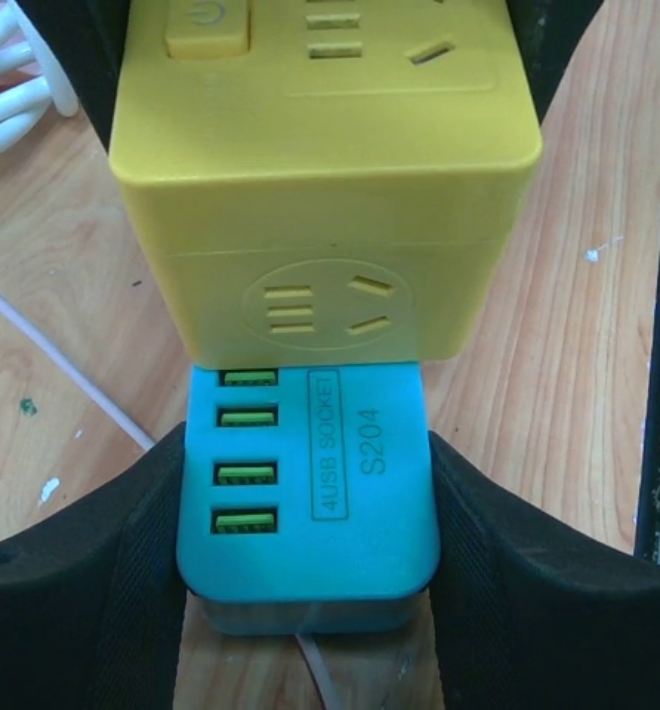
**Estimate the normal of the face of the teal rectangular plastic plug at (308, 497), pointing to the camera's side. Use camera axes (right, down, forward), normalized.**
(0.00, -0.51, -0.86)

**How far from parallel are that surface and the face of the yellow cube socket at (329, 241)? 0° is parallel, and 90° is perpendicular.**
89 degrees

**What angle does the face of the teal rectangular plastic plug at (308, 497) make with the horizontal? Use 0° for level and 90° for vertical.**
1 degree

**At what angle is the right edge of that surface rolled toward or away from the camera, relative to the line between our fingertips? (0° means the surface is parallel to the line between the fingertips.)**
Toward the camera by 1 degree

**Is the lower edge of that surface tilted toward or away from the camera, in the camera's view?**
Toward the camera

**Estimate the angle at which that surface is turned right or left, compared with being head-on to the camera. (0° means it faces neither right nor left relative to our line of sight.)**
Left by 2 degrees

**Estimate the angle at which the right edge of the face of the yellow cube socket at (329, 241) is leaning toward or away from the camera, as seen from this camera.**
Away from the camera by 4 degrees

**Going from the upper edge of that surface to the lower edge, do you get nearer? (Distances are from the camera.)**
No

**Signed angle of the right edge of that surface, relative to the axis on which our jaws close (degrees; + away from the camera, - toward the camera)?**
3

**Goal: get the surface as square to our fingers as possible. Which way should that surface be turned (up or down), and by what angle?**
Turn it up by 11 degrees

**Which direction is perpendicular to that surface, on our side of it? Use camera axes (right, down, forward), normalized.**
(0.05, 0.87, -0.49)

